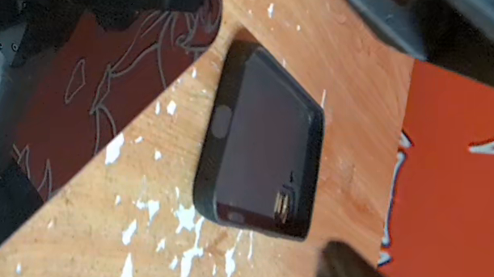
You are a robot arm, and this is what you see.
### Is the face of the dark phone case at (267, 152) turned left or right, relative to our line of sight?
right

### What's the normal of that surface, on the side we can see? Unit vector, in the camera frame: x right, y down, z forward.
(0.91, 0.25, -0.32)

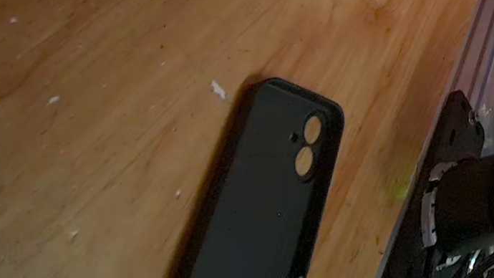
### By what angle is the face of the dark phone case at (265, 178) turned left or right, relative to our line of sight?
50 deg right

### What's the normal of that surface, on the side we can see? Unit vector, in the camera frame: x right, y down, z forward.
(0.75, -0.11, -0.66)

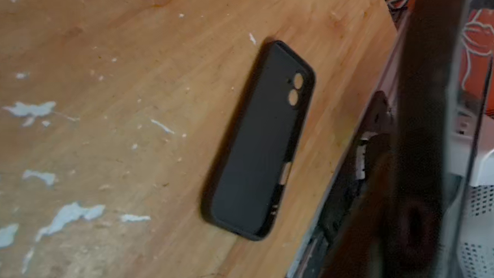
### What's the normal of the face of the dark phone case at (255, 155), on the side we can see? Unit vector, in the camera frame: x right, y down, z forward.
(0.76, -0.04, -0.65)

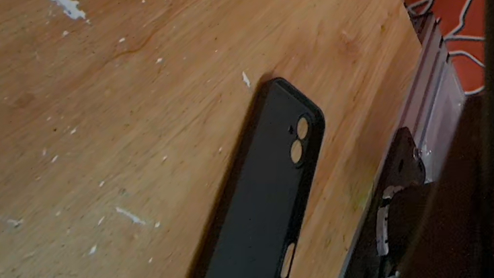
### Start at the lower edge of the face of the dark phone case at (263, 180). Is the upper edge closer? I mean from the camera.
no

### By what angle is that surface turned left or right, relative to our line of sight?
53 deg right

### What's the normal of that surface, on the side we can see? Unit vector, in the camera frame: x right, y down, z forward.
(0.78, -0.11, -0.62)

